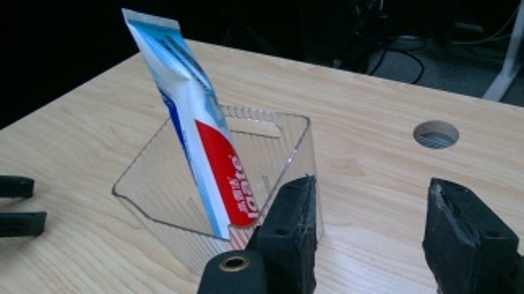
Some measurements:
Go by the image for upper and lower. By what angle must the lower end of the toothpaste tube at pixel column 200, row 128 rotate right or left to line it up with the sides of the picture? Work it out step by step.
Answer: Ends: lower column 243, row 231; upper column 148, row 4
Result: turn it 23° left
